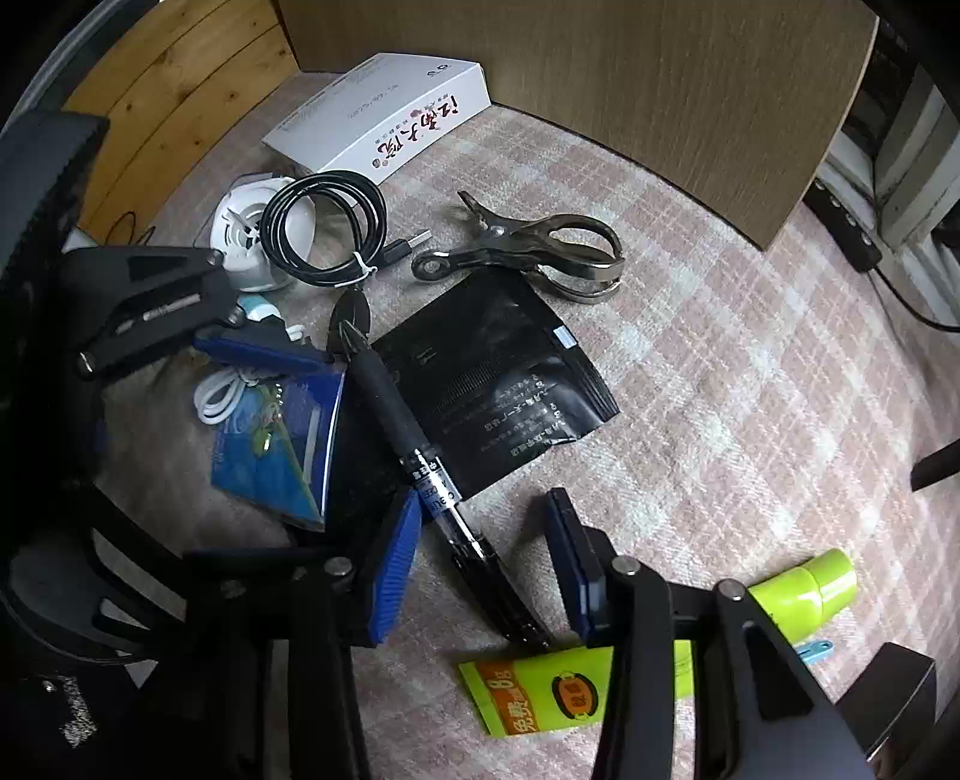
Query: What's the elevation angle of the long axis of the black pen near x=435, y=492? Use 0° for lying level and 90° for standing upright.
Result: 6°
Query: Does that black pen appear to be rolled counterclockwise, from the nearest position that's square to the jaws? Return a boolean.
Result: True
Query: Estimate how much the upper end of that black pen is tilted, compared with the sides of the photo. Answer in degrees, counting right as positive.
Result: -30
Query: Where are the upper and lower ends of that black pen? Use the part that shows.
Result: x=344, y=320 and x=539, y=654
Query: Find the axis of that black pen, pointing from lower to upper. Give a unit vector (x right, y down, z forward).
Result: (-0.51, -0.83, 0.23)
